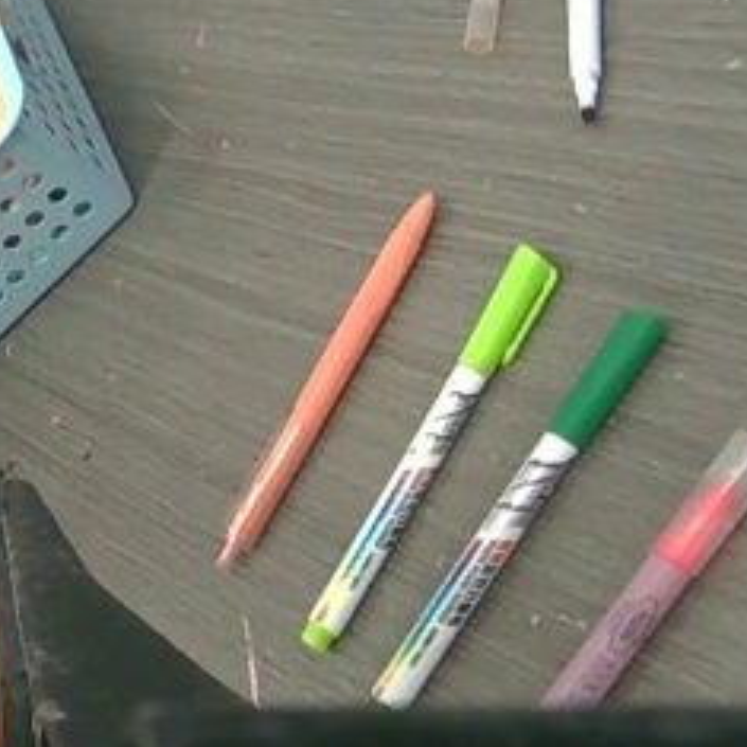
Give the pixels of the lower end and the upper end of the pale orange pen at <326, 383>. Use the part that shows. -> <224, 566> and <431, 194>
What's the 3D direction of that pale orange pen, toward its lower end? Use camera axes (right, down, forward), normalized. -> x=-0.47, y=0.88, z=-0.04
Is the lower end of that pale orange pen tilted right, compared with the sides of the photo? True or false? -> False.
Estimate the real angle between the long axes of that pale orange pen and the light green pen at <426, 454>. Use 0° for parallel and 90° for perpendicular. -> 1°.
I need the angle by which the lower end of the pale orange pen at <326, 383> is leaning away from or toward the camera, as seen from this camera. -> Toward by 1°.
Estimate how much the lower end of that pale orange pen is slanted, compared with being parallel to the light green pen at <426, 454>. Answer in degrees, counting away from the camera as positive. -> 0
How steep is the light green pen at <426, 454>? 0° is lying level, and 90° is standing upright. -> 0°.
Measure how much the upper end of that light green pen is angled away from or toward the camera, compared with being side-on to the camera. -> 0°.
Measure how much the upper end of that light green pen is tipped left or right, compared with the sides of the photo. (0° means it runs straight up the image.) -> Right by 31°.
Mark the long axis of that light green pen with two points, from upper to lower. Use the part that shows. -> <546, 254> and <310, 647>
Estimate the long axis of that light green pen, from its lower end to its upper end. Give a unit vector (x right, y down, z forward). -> x=0.49, y=-0.87, z=0.03
